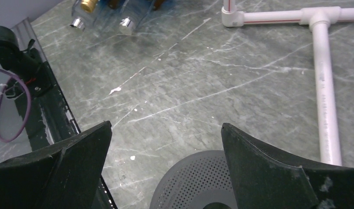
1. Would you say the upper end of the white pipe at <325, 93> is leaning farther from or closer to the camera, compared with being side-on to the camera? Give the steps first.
Ends: upper <319, 21>; lower <331, 164>
Axis, lower to upper (right, down, forward): [0.21, -0.91, 0.36]
Result: Farther.
